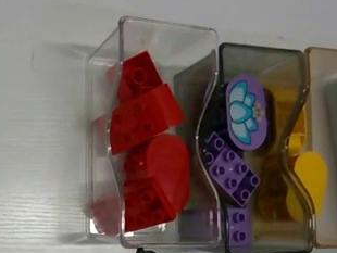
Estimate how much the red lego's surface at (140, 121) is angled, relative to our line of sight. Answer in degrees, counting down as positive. 7
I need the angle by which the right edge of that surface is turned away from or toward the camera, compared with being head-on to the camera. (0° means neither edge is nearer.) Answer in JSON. {"direction": "away", "degrees": 4}
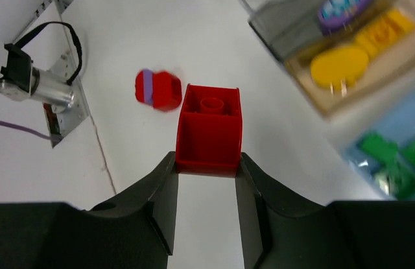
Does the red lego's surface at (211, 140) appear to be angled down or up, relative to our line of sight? Down
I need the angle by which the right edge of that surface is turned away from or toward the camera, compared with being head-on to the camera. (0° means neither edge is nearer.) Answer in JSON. {"direction": "toward", "degrees": 3}
